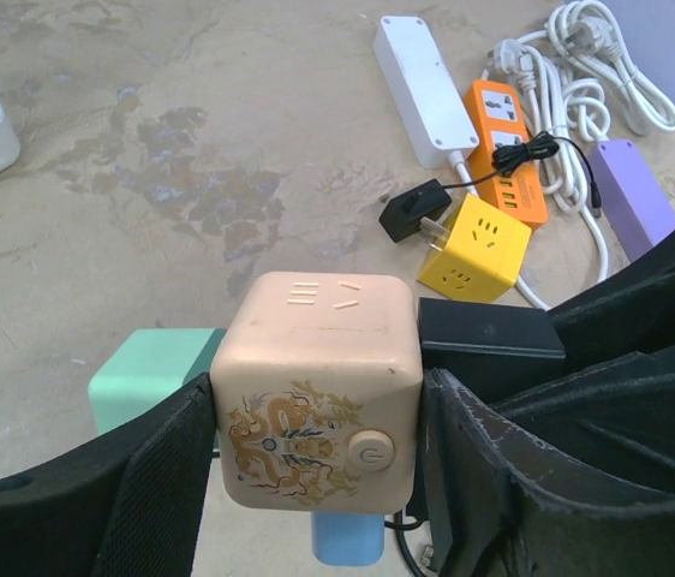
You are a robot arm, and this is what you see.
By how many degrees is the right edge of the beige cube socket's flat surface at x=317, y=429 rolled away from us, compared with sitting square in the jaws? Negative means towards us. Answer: -2
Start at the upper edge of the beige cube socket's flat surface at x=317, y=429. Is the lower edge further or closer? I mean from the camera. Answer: further
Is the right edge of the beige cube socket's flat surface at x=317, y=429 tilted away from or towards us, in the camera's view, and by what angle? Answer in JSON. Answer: {"direction": "towards", "degrees": 6}
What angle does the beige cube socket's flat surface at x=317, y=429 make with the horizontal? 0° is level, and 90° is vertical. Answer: 49°
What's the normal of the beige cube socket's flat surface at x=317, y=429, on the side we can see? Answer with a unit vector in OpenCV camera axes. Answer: (-0.05, 0.36, -0.93)
